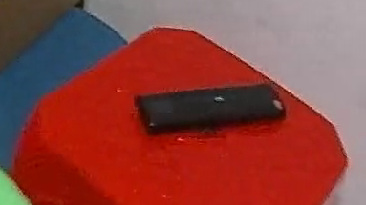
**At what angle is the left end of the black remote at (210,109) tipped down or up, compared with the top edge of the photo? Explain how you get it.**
Ends: left (136,118); right (283,100)
Result: down by 7°

